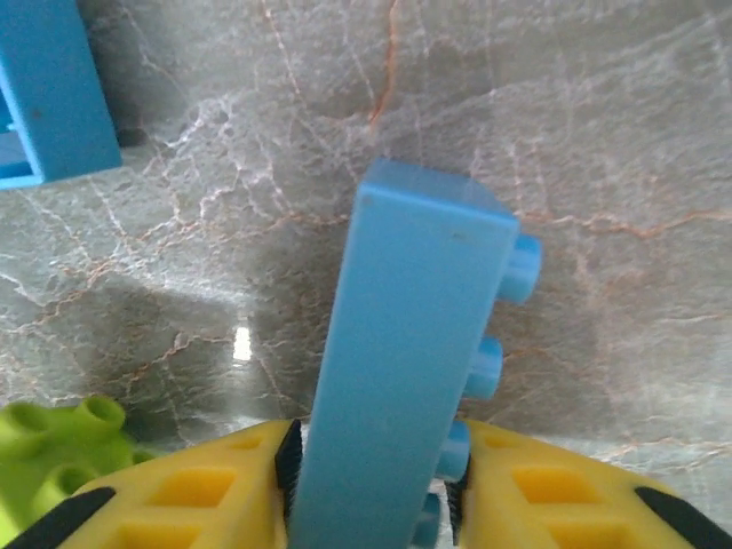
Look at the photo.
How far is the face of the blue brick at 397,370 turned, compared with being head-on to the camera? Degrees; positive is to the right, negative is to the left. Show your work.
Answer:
Normal (right, down, forward): (-0.10, 0.36, -0.93)
Result: -3
